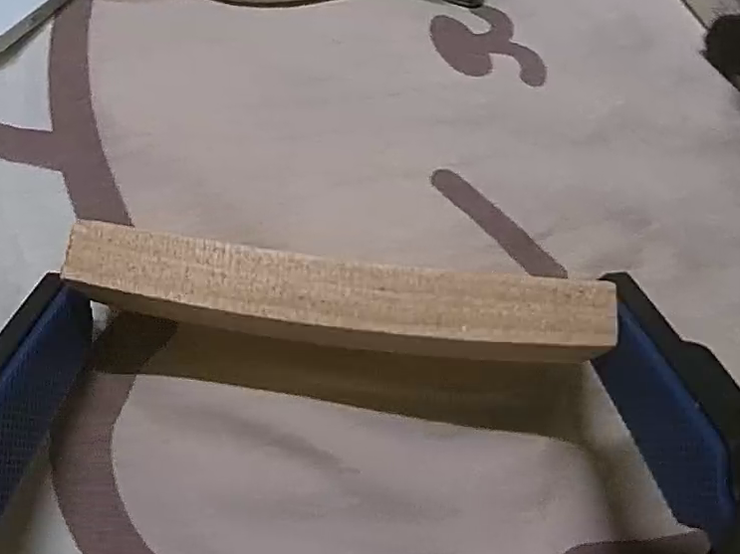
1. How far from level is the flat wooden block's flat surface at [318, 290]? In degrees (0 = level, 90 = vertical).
8 deg
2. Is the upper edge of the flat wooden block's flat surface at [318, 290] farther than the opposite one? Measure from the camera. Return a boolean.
true
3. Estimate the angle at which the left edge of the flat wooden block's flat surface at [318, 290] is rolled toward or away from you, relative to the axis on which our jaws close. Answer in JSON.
{"direction": "none", "degrees": 0}
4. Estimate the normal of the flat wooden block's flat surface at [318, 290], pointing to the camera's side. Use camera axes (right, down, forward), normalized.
x=0.07, y=-0.25, z=-0.97
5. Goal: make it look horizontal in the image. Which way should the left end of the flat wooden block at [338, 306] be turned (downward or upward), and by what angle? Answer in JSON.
{"turn": "down", "degrees": 7}
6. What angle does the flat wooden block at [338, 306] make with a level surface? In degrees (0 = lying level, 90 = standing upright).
3 deg
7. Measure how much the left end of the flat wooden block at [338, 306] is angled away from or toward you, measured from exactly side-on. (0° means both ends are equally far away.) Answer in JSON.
{"direction": "none", "degrees": 0}
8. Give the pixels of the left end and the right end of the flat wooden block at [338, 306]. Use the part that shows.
[63, 256] and [615, 328]
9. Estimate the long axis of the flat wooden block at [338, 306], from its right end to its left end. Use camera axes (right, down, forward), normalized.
x=-0.99, y=-0.13, z=-0.05
